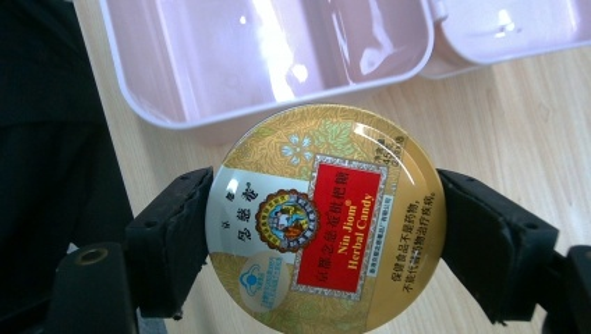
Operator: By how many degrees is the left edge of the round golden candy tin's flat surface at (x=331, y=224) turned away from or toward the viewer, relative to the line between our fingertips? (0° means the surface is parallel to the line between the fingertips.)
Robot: 0°.
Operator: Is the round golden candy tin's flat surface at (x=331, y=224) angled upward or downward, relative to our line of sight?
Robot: Down.
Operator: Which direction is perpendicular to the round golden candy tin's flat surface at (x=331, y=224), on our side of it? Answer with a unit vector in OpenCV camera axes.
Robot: x=0.01, y=0.10, z=-1.00
